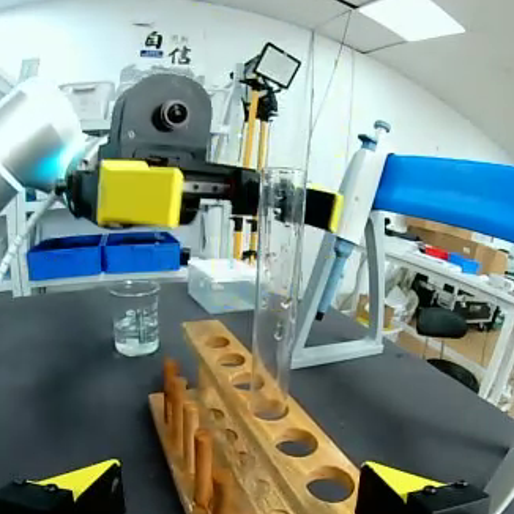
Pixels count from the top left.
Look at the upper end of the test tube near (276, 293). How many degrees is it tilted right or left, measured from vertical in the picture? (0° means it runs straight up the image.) Right by 5°.
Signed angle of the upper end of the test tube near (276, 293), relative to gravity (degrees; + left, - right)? 1
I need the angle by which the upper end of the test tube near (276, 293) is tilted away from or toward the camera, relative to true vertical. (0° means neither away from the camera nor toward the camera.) 0°.
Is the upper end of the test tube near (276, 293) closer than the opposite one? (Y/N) Y
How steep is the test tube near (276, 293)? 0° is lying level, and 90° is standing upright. 89°.
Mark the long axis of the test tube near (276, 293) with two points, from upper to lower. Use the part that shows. (286, 168) and (263, 418)
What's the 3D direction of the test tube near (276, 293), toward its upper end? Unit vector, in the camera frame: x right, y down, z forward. [0.07, -0.98, -0.17]
